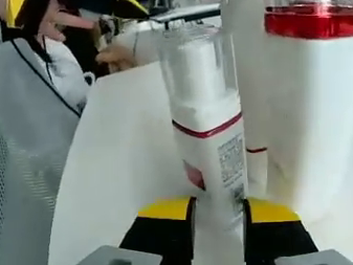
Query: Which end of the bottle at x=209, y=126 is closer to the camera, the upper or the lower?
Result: upper
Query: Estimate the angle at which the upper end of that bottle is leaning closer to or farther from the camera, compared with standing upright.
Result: farther by 5 degrees
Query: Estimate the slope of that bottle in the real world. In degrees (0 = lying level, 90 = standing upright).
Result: 85 degrees
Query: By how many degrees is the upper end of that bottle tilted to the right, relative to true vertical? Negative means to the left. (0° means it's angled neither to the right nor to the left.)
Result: 0
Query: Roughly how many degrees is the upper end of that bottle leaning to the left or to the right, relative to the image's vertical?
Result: left by 10 degrees
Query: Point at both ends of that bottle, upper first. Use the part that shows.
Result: x=193, y=25 and x=227, y=227
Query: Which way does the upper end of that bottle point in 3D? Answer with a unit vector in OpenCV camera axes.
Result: [-0.20, -0.88, -0.43]
